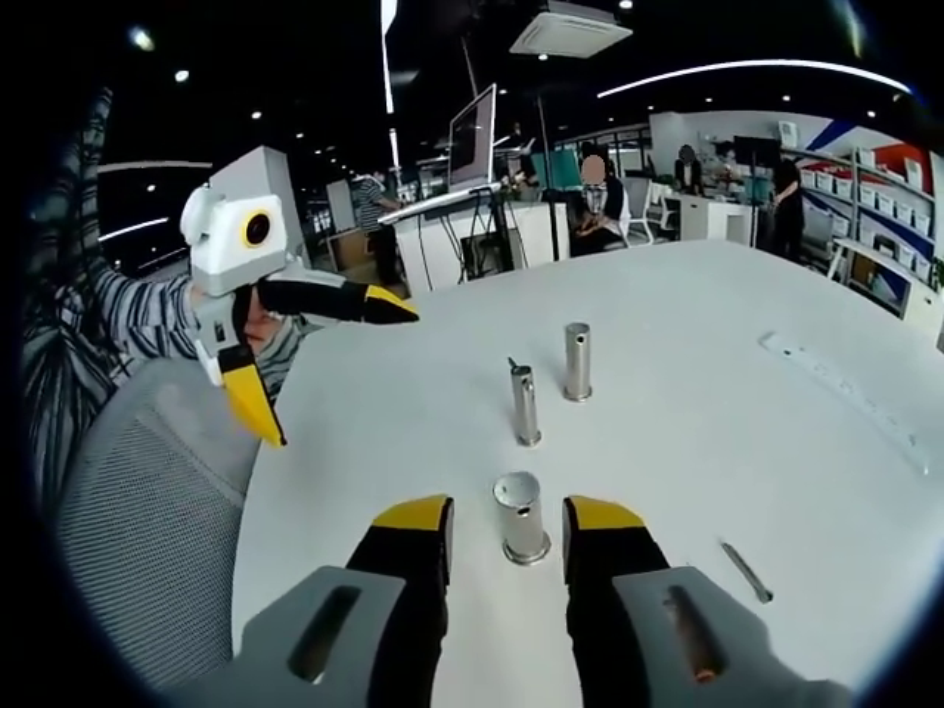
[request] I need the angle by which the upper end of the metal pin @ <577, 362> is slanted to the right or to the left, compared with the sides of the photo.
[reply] 1 degree left.
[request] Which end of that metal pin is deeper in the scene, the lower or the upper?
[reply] Lower.
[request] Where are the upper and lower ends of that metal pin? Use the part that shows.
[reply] <576, 323> and <577, 401>
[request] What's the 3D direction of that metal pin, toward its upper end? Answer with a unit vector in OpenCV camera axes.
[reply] x=-0.19, y=-0.86, z=-0.48
